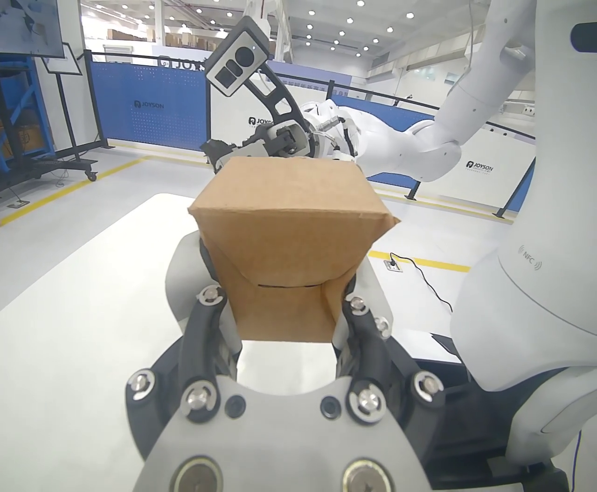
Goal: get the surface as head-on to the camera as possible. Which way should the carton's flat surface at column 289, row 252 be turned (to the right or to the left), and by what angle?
0°
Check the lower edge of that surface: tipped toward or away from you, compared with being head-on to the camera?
Away
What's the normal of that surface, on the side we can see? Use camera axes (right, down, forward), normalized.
(0.03, 0.64, -0.77)
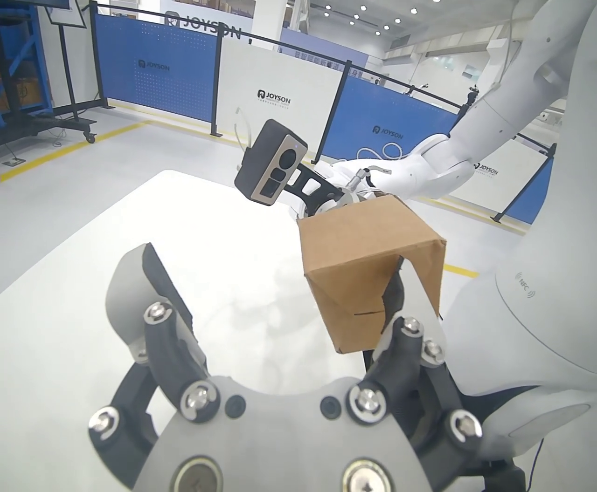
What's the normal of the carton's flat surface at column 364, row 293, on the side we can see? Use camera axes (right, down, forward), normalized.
(0.05, 0.52, -0.85)
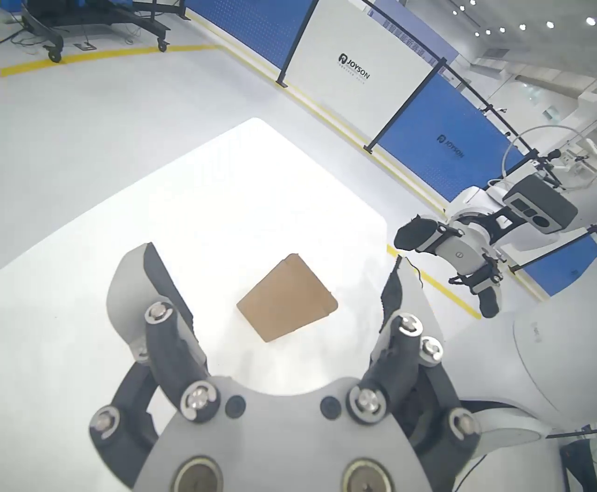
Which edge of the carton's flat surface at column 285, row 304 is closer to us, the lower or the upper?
Upper
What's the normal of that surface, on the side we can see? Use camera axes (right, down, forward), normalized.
(-0.53, 0.38, -0.76)
